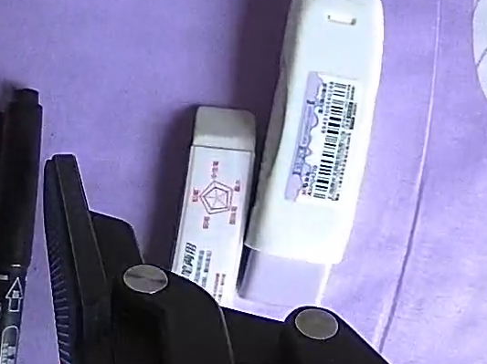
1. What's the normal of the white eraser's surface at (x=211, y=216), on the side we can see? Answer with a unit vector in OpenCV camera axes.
(0.14, -0.09, -0.99)
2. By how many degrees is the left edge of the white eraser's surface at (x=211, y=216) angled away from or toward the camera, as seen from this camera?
5 degrees toward the camera
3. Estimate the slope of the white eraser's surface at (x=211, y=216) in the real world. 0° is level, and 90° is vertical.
2 degrees
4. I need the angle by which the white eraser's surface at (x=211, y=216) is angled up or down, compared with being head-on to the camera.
2 degrees up
